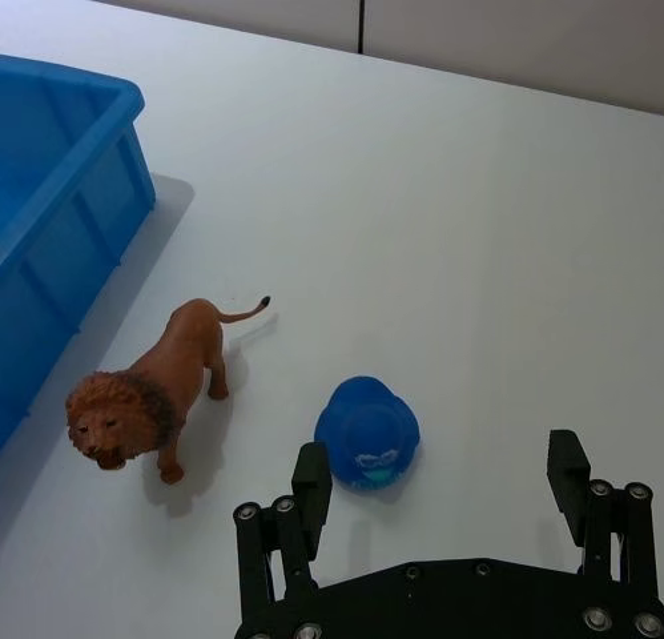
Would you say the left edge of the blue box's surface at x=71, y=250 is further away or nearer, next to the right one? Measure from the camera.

nearer

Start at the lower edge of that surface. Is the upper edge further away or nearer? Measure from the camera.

nearer

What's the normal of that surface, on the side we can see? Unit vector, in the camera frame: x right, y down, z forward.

[0.98, 0.19, -0.07]

